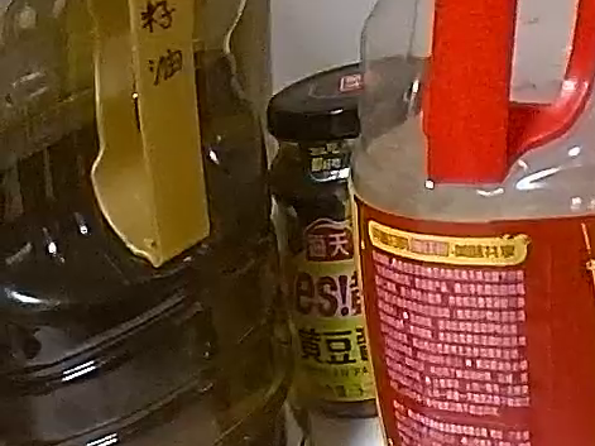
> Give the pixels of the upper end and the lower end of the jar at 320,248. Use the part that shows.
311,72 and 344,424
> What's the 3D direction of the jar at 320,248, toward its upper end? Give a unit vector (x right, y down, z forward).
(-0.18, -0.94, -0.29)
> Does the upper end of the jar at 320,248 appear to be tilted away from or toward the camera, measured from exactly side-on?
toward
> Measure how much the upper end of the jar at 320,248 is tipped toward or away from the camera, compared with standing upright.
5° away
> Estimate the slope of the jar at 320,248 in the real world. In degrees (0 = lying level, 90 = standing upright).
85°
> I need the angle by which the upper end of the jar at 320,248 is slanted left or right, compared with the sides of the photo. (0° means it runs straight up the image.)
5° left
